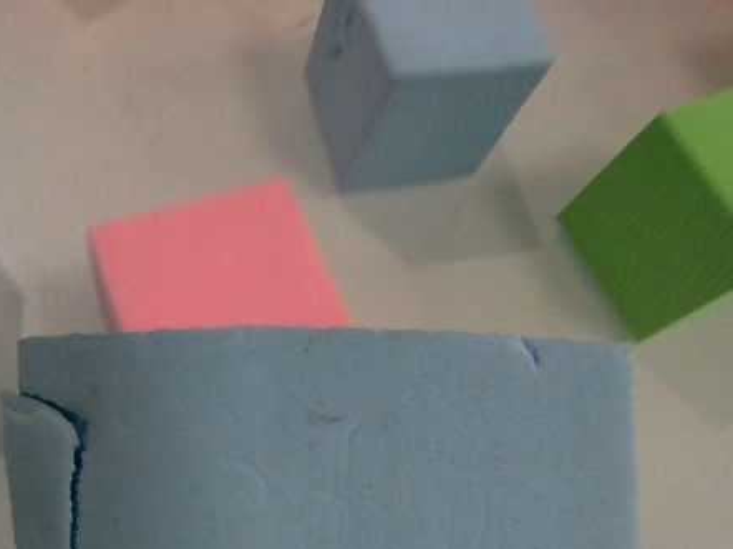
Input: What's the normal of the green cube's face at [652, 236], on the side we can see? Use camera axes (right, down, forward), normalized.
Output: (-0.84, 0.32, -0.43)
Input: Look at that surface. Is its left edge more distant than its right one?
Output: Yes
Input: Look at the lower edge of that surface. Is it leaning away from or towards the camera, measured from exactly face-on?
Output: Away
